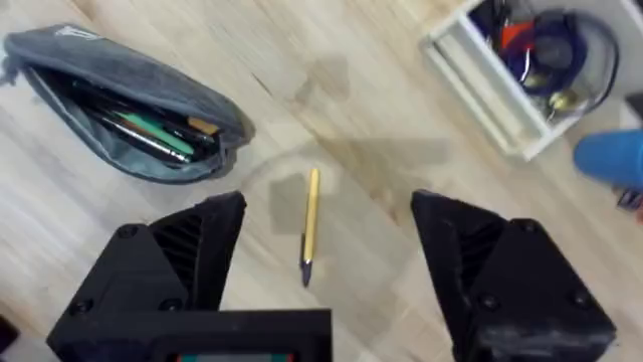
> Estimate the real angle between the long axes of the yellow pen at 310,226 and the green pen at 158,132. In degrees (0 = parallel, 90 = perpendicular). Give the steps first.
Ends: upper 316,169; lower 304,286
Axis, lower to upper (right, down, forward): x=0.10, y=-0.99, z=-0.09
Other ends: right 193,153; left 119,109
Other axis, left to right: x=0.82, y=0.52, z=0.22
Result: 63 deg.
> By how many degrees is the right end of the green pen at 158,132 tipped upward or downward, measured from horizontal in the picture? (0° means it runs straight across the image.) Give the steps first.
Ends: right 193,153; left 119,109
Result: Downward by 31 deg.
